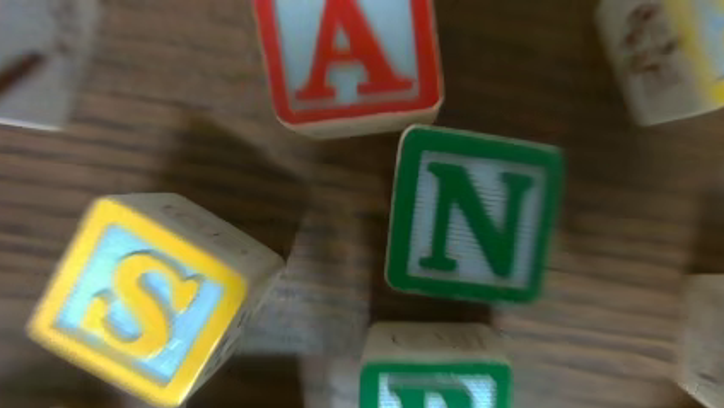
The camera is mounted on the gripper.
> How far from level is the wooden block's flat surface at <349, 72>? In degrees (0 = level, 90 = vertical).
0 degrees
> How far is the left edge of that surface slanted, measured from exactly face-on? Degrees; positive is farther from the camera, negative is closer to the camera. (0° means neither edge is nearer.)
6
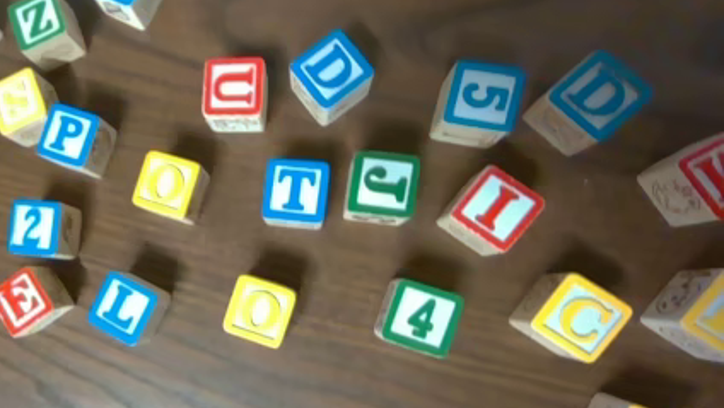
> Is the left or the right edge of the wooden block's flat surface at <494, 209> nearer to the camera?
the left edge
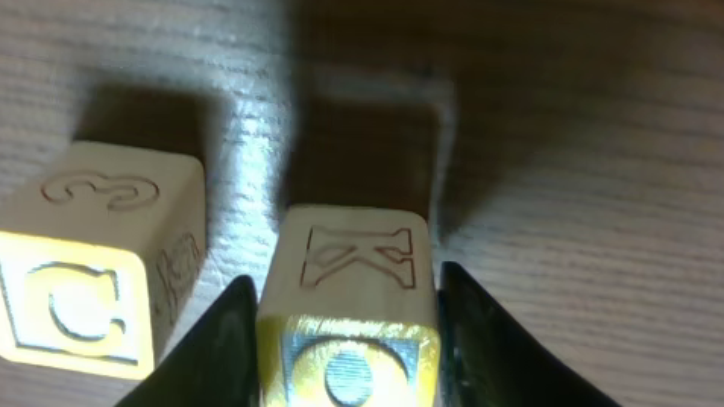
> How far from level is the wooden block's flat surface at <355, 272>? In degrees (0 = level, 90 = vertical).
86 degrees
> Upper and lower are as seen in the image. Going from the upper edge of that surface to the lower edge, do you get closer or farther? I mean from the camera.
closer
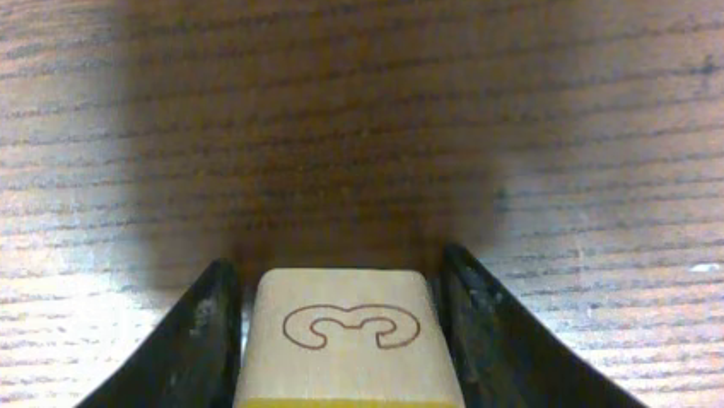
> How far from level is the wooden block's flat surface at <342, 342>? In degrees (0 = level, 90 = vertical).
85 degrees
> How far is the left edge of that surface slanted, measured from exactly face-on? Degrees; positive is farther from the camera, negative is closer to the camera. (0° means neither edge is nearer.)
-2
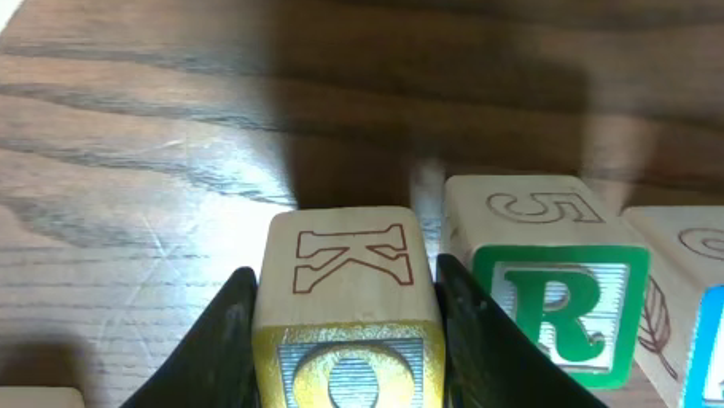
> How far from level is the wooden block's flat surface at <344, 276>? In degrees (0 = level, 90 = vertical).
79 degrees
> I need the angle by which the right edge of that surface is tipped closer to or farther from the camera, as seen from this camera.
5 degrees closer to the camera
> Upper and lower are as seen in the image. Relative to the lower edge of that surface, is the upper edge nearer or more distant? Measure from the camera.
more distant
